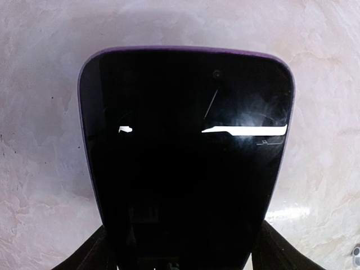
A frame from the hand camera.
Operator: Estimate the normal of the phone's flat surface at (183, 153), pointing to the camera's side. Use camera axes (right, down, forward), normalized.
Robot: (0.06, 0.30, -0.95)
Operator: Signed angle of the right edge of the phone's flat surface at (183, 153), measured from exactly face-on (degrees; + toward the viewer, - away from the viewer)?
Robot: -5
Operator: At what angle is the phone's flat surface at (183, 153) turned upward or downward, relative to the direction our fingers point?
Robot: 8° upward
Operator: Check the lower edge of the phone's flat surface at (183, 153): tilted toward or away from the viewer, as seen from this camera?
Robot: Away from the viewer
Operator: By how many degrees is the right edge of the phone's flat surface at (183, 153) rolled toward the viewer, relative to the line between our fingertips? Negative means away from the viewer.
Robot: -4
